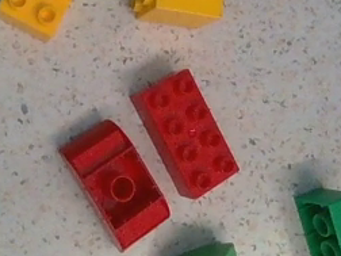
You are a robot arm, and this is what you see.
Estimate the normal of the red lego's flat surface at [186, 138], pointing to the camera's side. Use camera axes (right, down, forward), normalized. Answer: [0.33, -0.01, -0.94]
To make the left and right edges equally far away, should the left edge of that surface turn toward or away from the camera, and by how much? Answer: Turn it away from the camera by 21°
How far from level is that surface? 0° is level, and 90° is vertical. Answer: 4°
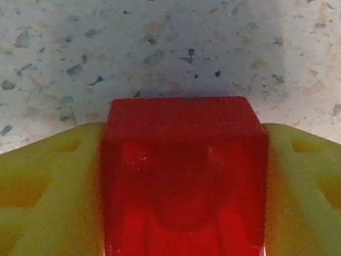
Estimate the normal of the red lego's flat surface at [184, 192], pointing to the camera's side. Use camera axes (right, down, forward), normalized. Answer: [0.03, 0.43, -0.90]
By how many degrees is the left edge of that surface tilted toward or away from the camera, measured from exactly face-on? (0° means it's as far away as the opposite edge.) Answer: Toward by 4°
